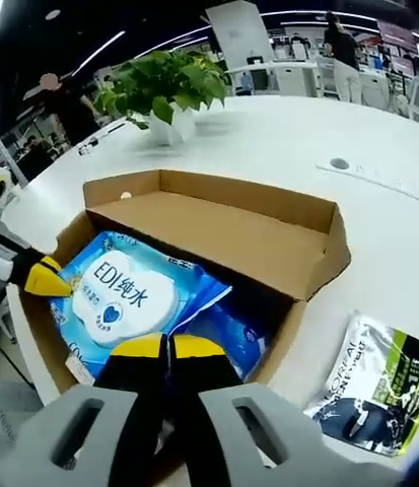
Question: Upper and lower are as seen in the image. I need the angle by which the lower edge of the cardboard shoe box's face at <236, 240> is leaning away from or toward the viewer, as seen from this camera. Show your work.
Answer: Normal (right, down, forward): [0.07, -0.90, -0.42]
Result: Toward by 66°

